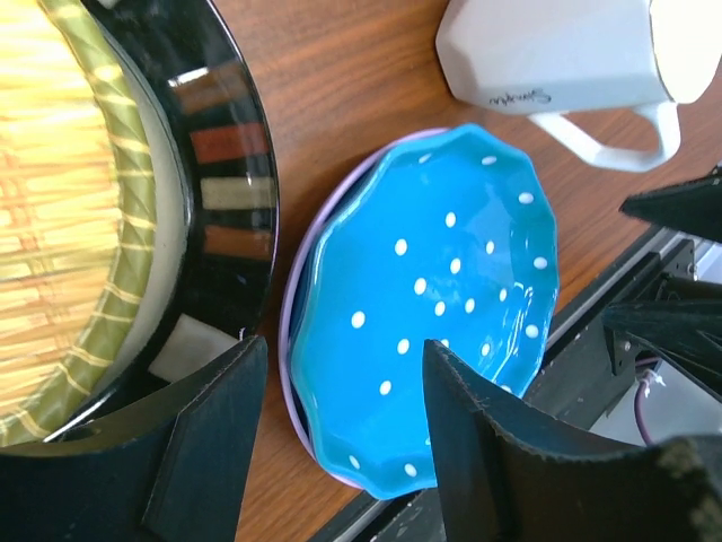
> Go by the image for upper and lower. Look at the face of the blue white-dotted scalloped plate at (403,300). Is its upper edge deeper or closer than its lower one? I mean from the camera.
closer
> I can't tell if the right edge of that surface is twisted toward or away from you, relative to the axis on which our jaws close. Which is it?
away from me
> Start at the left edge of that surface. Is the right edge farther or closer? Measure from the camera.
farther
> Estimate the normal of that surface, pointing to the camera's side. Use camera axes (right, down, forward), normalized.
[0.59, 0.18, -0.78]
